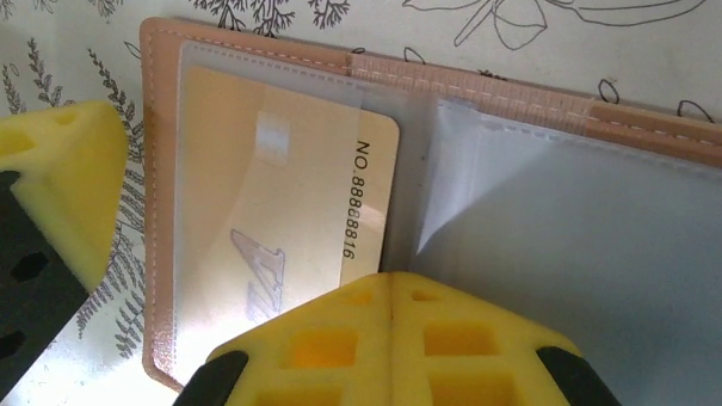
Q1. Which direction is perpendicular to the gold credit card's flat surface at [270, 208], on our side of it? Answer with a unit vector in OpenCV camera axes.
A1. x=-0.50, y=0.31, z=-0.81

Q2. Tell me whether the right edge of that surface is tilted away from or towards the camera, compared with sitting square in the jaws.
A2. towards

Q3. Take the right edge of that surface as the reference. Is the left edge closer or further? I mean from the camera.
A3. further

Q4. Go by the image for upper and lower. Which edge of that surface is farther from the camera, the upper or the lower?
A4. lower

